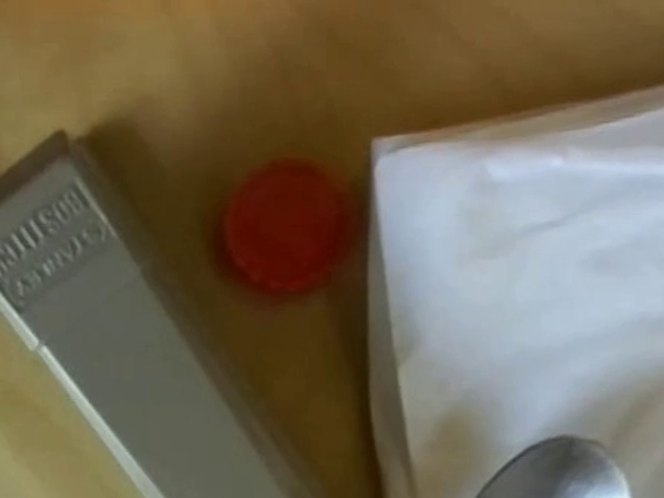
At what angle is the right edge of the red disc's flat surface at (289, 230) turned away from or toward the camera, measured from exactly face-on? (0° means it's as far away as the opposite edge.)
2° away from the camera
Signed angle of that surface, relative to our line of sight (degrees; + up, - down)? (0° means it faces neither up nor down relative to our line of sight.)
8
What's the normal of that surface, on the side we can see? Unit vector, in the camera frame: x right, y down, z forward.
(0.07, -0.12, -0.99)
